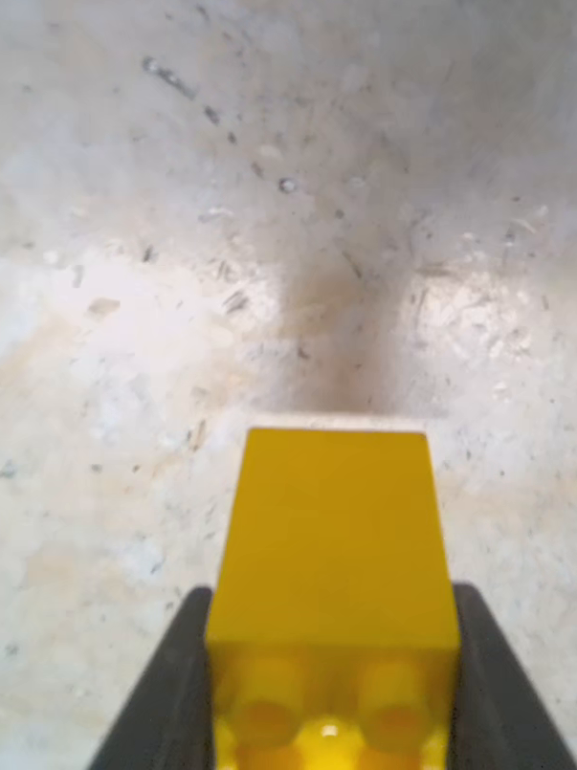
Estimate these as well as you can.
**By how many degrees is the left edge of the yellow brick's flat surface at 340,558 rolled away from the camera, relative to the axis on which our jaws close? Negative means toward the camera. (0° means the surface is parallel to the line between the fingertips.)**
-1

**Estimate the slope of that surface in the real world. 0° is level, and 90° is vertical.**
89°

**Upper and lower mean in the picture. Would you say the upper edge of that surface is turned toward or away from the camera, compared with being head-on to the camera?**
away

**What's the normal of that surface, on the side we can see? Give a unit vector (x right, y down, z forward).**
[-0.01, -0.80, -0.60]

